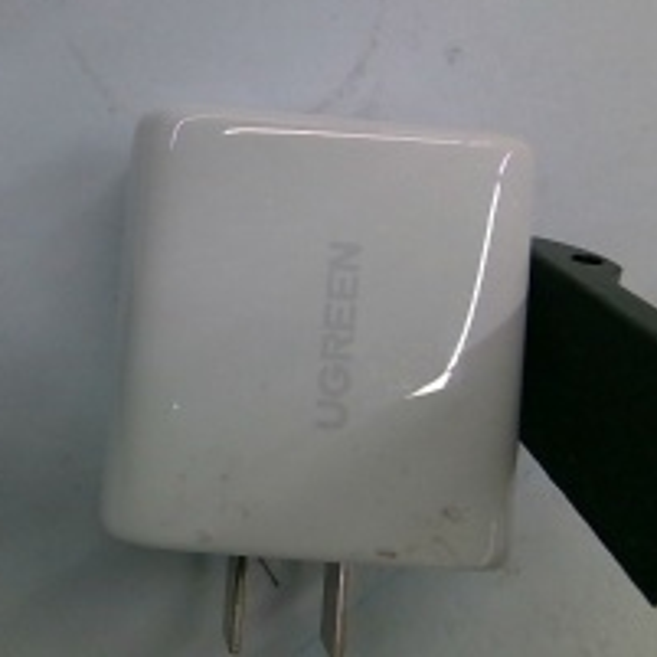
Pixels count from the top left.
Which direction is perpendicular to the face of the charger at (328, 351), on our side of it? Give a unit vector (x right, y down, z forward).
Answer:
x=0.26, y=0.04, z=-0.96
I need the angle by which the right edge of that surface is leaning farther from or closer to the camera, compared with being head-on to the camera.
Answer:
farther by 15 deg
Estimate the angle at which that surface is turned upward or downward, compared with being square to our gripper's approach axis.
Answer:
up by 20 deg
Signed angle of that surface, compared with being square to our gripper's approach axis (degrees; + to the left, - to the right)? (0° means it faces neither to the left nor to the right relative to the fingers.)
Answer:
-1
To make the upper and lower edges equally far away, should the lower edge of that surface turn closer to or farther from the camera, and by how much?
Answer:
turn it closer to the camera by 5 deg
